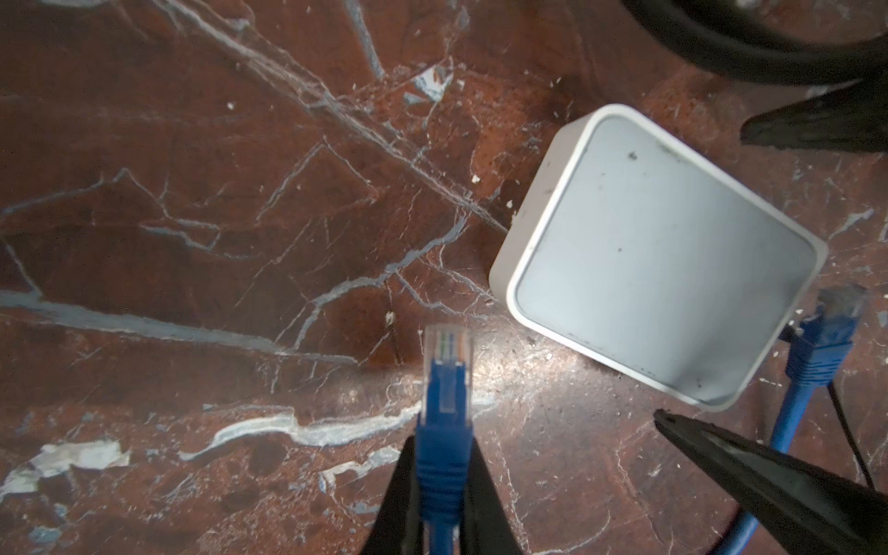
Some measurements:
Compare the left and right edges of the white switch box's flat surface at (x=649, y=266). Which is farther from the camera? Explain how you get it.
Normal (right, down, forward): [0.12, 0.21, -0.97]
Result: right

